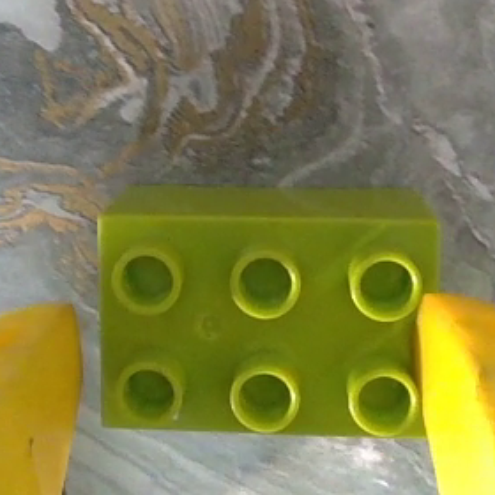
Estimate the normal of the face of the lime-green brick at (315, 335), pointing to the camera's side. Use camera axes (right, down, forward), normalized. (-0.08, 0.28, -0.96)
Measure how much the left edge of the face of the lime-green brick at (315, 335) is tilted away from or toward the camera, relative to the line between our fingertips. 5 deg away from the camera.
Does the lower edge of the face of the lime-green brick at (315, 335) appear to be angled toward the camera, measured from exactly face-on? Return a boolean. False
